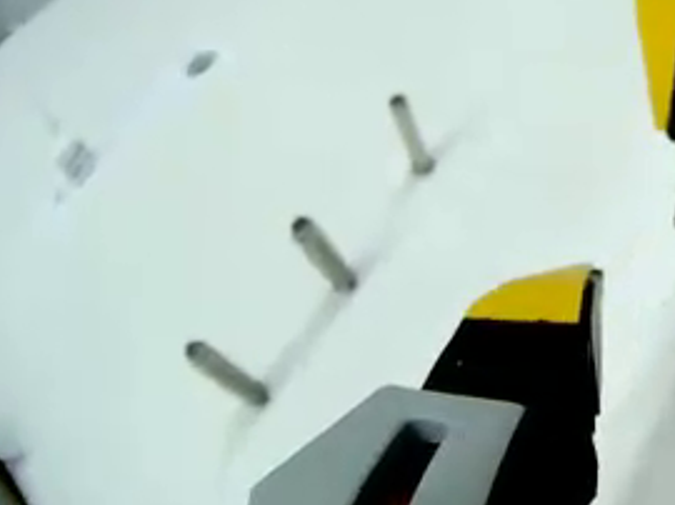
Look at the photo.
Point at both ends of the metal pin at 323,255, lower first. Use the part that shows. 352,290 and 296,220
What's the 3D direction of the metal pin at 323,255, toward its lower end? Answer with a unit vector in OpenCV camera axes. x=0.40, y=0.52, z=0.76
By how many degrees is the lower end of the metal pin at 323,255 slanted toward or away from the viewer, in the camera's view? Away from the viewer by 49°.
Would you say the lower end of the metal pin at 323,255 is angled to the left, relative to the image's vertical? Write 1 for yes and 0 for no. 0
